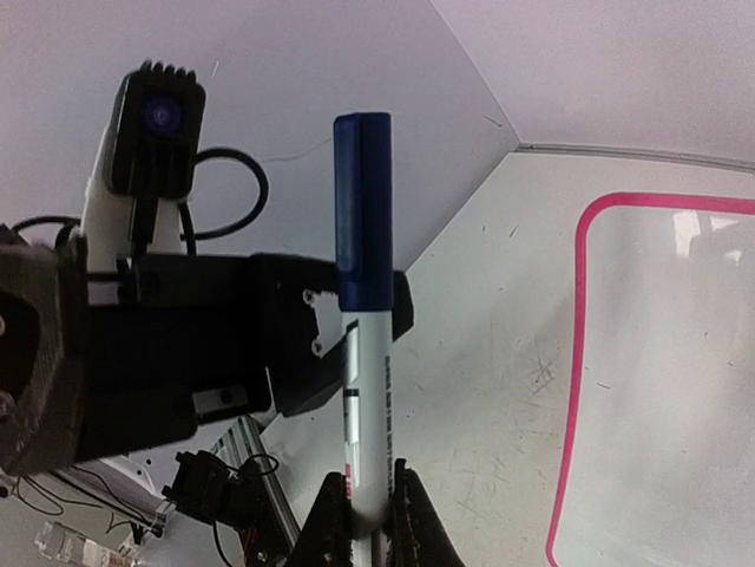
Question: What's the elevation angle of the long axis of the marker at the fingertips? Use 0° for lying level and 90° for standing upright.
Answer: 41 degrees

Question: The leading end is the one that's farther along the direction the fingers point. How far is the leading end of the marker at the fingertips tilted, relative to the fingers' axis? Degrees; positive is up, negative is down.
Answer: 66

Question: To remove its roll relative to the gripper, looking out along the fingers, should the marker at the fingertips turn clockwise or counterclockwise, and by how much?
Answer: turn it 1 degree clockwise

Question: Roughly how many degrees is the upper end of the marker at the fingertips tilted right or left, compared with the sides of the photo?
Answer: 1 degree left

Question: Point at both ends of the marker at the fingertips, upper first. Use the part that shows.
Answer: (363, 112) and (372, 537)

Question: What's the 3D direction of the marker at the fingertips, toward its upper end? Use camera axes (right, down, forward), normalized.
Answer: [-0.02, -1.00, -0.04]

